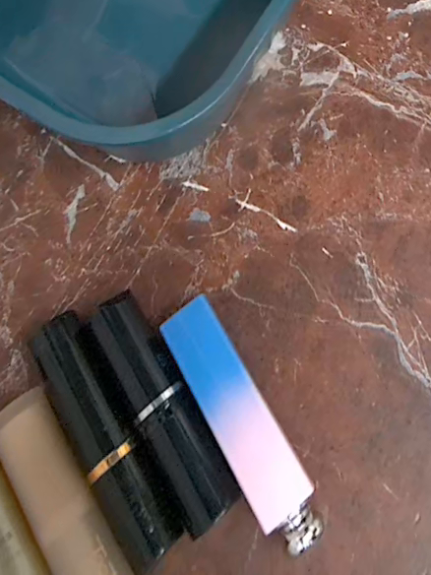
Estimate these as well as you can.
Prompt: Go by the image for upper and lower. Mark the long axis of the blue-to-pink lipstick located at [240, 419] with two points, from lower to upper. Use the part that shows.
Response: [308, 548] and [181, 308]

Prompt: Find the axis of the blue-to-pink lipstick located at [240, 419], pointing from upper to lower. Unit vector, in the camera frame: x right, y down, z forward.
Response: x=0.54, y=0.83, z=-0.14

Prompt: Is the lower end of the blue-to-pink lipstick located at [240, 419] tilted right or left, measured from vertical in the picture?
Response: Right.

